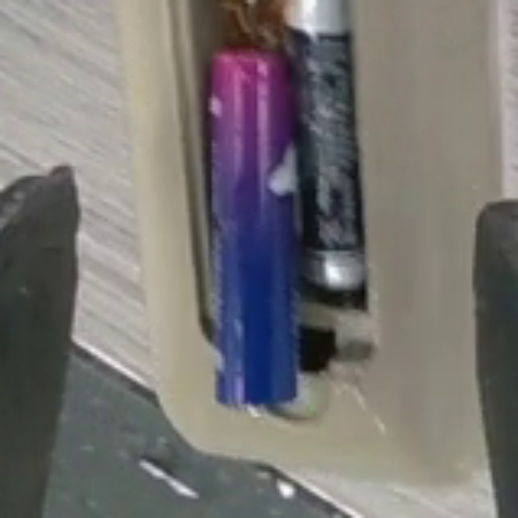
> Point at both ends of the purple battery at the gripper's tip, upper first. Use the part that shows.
[257, 49] and [255, 406]
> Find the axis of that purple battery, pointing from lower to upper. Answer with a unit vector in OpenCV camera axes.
(0.00, -0.96, -0.29)
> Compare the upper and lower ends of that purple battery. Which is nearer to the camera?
Upper
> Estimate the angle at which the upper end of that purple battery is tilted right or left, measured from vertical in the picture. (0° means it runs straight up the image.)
0°
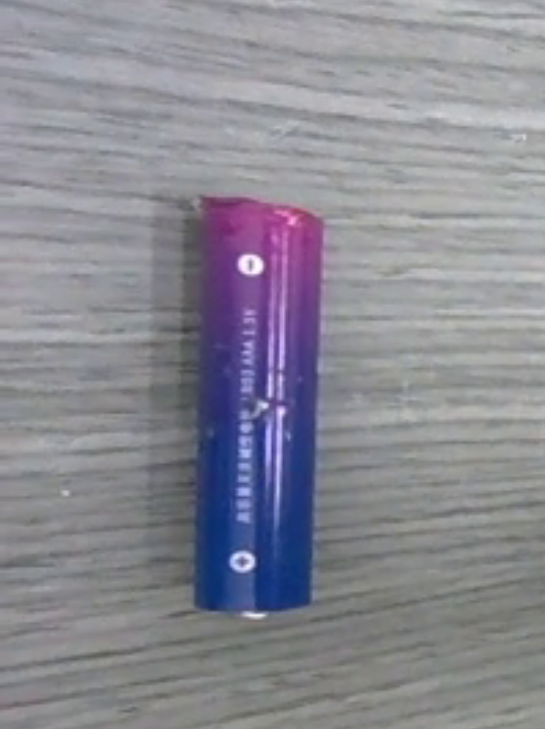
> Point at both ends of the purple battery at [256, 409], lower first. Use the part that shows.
[248, 612] and [265, 203]
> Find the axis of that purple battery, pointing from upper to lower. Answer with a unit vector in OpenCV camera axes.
(-0.07, 1.00, -0.03)
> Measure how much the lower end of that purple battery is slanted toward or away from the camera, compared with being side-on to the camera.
0°
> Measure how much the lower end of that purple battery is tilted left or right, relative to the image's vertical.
Left by 2°
